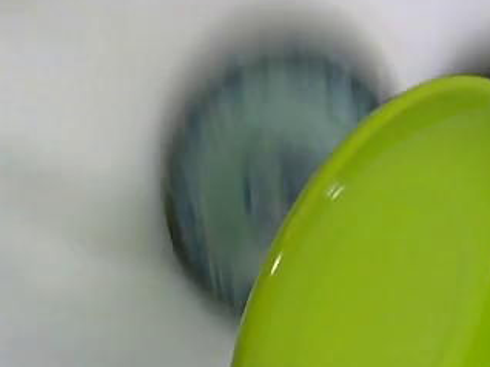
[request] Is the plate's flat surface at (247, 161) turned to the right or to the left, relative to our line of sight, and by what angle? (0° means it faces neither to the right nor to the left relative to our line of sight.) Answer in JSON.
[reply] {"direction": "right", "degrees": 31}
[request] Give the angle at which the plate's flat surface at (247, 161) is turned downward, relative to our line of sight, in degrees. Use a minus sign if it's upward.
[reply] -5
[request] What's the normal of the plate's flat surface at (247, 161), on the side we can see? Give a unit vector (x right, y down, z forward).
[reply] (0.51, -0.05, -0.86)
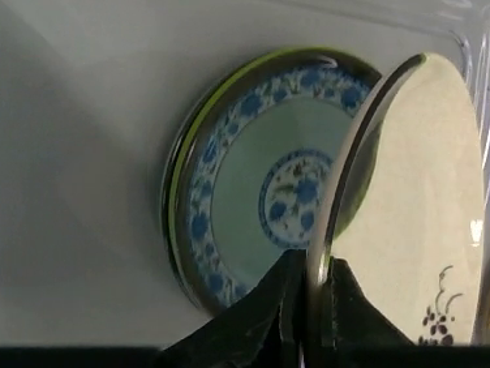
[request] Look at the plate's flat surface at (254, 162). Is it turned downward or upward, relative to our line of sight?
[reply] down
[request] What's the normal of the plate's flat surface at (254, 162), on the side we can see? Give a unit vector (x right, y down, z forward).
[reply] (0.50, 0.20, -0.84)
